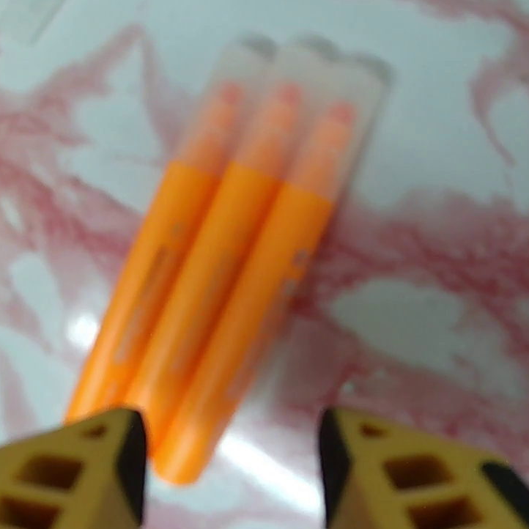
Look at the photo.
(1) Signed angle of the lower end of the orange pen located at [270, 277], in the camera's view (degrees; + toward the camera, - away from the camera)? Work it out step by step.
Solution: Ends: lower [166, 480]; upper [366, 66]
Axis, upper to lower (right, down, forward): [-0.43, 0.90, 0.04]
Result: -4
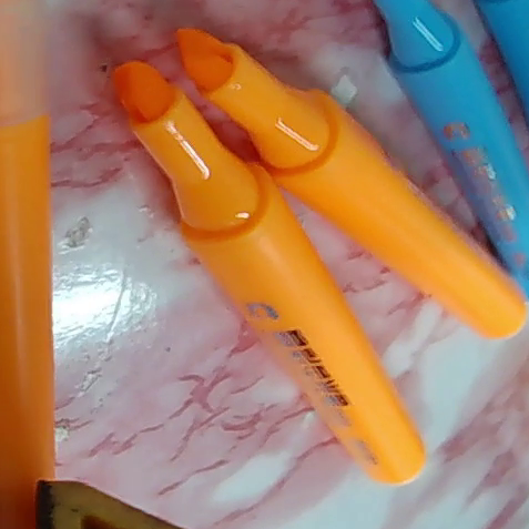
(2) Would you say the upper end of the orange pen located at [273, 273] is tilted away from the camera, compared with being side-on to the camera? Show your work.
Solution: Ends: upper [122, 64]; lower [406, 482]
Axis, lower to upper (right, down, forward): [-0.43, -0.60, -0.68]
Result: No
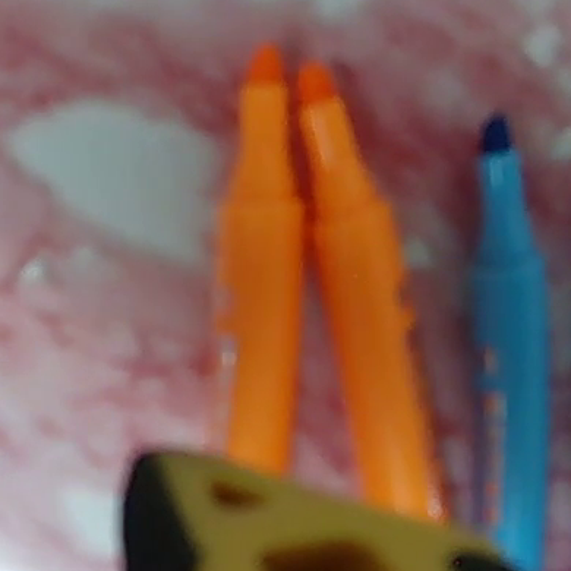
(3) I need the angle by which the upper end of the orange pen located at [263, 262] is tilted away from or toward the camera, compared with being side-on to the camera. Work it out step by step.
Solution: Ends: upper [255, 46]; lower [258, 474]
Axis, lower to upper (right, down, forward): [-0.03, -1.00, -0.08]
Result: 3° toward
